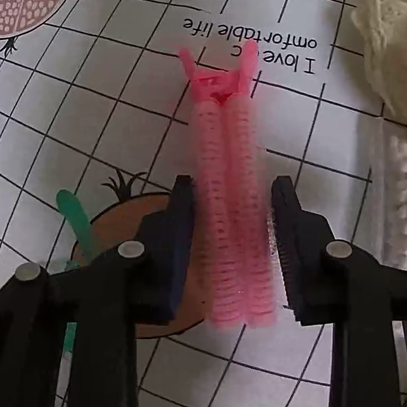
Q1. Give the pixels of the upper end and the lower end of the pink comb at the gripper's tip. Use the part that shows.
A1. <217, 43> and <245, 327>

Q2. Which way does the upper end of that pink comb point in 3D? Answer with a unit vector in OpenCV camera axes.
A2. x=-0.07, y=-0.99, z=0.13

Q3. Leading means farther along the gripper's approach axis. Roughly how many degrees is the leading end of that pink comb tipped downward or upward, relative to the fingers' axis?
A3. upward by 50 degrees

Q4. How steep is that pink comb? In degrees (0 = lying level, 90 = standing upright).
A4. 0 degrees

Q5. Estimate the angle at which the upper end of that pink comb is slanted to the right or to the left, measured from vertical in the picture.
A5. to the left by 6 degrees

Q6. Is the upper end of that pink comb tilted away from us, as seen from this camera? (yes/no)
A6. yes

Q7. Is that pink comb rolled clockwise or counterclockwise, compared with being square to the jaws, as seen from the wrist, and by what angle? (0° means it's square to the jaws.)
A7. counterclockwise by 7 degrees

